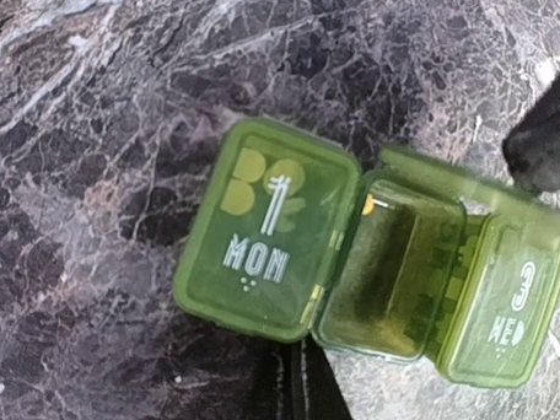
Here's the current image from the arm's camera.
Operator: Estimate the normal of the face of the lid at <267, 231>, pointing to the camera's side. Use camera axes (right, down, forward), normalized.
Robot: (0.17, -0.02, -0.99)
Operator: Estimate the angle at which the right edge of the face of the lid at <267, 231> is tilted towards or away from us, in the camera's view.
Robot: Away from us by 8°
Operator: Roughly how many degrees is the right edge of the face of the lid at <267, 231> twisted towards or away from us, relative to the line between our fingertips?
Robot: Away from us by 11°
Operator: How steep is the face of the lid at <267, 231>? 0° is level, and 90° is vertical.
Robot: 1°
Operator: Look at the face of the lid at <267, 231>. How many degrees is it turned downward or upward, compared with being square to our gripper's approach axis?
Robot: Upward by 36°
